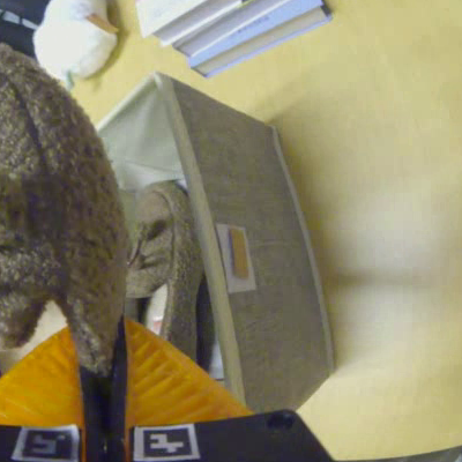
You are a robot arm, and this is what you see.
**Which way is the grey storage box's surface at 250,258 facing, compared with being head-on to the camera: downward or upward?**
Up.

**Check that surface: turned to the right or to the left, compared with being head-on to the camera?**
Right.

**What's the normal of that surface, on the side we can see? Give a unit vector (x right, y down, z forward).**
(0.84, -0.27, -0.47)

